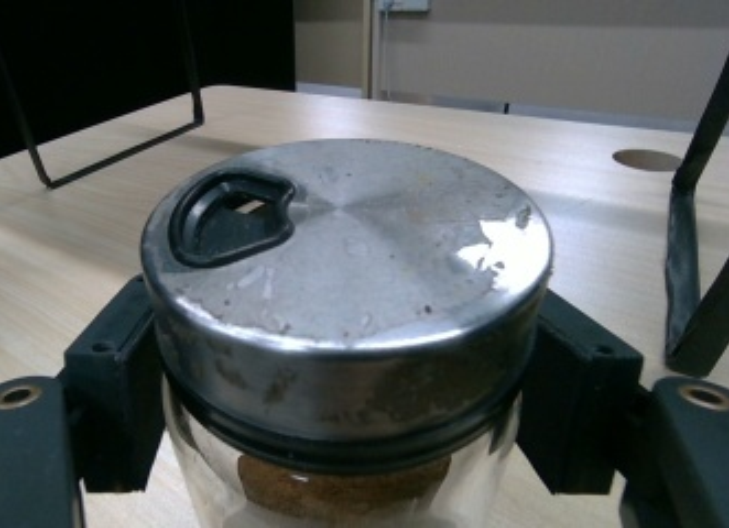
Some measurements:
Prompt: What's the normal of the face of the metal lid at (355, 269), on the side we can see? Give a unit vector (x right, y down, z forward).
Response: x=0.07, y=-0.77, z=-0.63

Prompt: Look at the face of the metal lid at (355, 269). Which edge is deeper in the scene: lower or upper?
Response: the upper edge

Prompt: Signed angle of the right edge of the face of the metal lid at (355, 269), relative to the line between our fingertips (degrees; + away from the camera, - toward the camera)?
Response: -2

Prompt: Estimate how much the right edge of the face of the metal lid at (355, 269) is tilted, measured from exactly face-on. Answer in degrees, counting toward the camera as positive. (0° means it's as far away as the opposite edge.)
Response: -5

